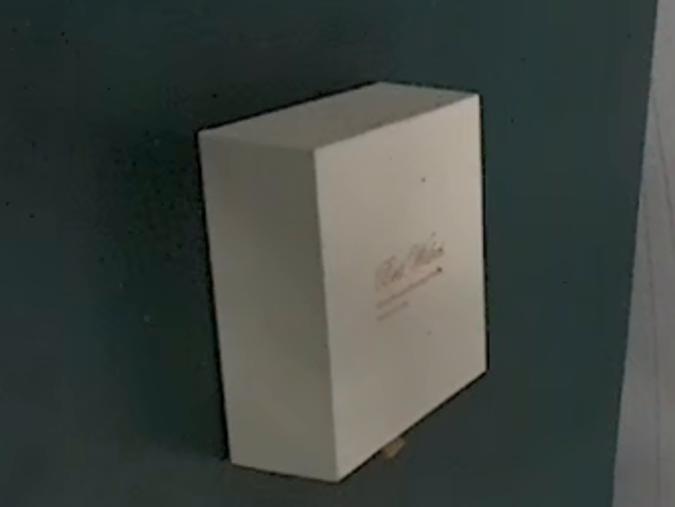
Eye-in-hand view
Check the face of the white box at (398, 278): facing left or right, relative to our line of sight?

Right

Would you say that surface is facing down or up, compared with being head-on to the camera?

Down

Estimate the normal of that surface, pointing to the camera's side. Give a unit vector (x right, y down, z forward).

x=0.84, y=0.11, z=-0.53

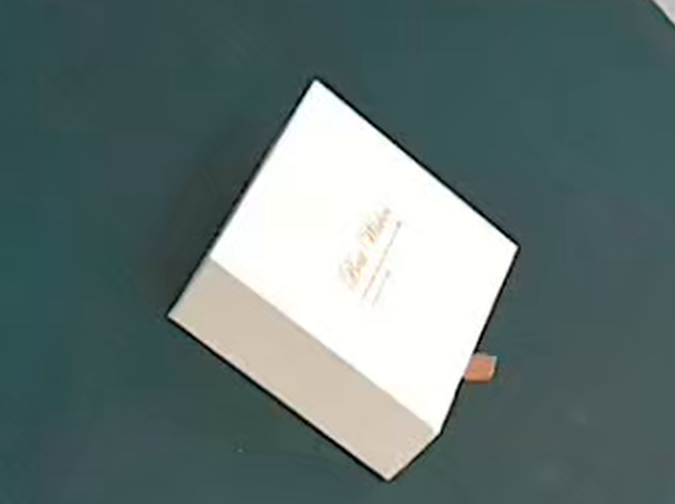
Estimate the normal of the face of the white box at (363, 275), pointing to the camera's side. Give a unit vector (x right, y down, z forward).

x=0.45, y=-0.54, z=-0.71

